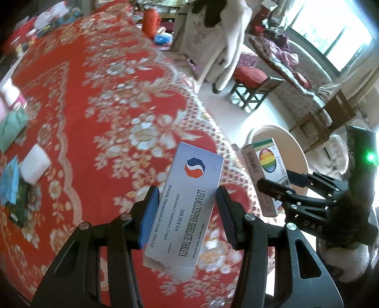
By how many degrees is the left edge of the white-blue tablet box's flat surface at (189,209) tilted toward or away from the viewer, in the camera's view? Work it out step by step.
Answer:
Normal (right, down, forward): [0.23, -0.43, -0.87]
Result: 13 degrees toward.
